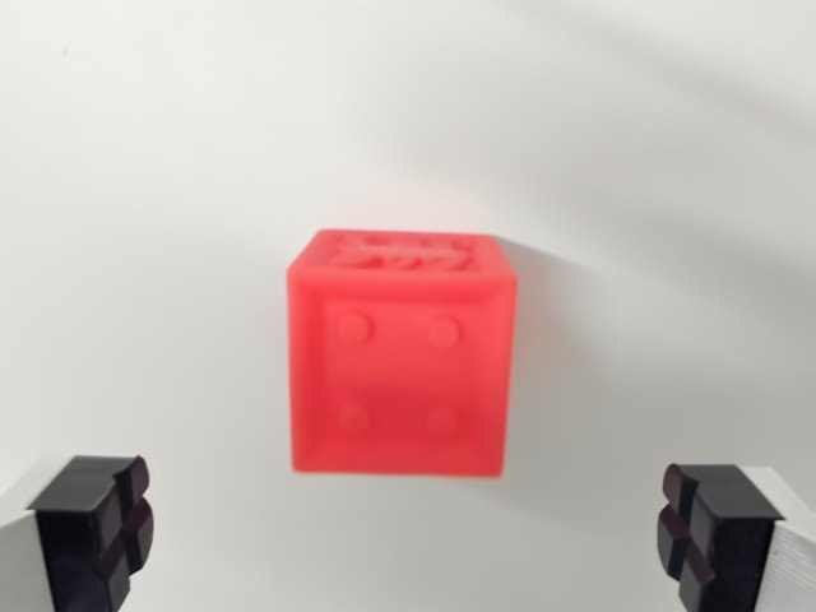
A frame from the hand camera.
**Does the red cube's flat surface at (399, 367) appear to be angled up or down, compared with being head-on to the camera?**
Down

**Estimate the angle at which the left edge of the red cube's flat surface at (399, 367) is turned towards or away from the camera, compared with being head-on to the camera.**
1° away

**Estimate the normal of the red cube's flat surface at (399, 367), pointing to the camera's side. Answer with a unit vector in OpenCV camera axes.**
(-0.01, 0.25, -0.97)

